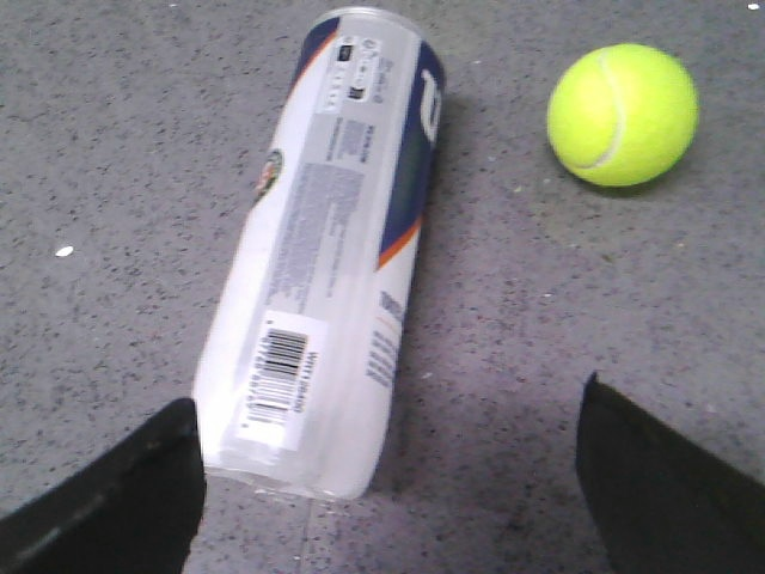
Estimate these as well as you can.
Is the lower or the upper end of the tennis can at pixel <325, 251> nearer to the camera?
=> The lower end.
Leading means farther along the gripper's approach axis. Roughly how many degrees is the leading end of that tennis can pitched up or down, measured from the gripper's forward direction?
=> Up by 44 degrees.
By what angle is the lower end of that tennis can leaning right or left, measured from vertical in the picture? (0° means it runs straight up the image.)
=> Left by 13 degrees.
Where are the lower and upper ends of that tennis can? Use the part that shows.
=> <268, 489> and <382, 10>
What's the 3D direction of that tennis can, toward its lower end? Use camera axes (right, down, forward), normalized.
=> [-0.17, 0.90, -0.40]
